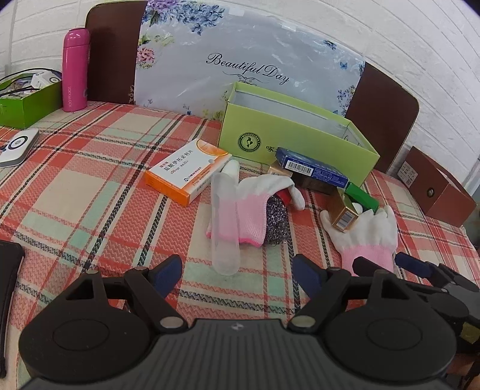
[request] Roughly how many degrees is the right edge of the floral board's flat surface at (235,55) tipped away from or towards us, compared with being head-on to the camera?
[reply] 2 degrees towards us
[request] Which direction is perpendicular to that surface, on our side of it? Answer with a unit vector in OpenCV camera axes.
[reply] x=-0.02, y=0.63, z=-0.78
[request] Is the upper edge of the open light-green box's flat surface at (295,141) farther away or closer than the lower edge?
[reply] closer
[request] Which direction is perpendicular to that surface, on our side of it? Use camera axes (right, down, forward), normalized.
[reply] x=-0.06, y=0.66, z=-0.75
